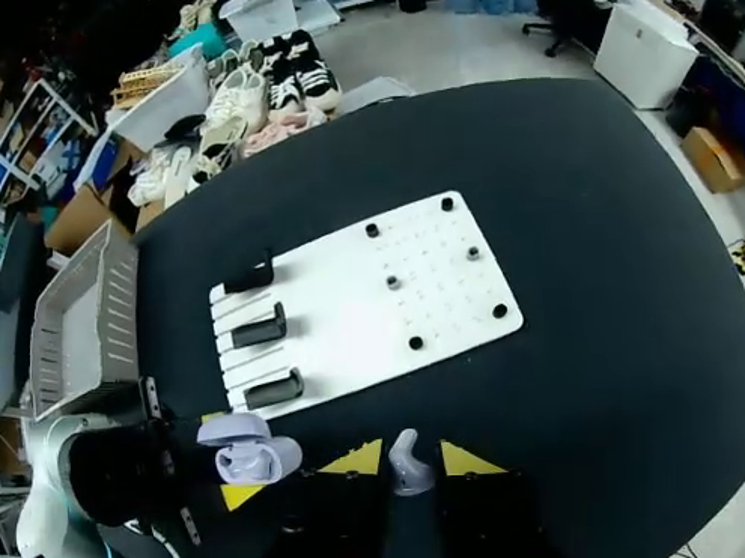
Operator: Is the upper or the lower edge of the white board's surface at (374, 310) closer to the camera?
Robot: the lower edge
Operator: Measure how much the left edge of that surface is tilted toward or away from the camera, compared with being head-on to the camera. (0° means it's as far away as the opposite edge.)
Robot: 11° away from the camera
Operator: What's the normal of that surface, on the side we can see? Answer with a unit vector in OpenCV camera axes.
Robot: x=-0.19, y=-0.34, z=-0.92
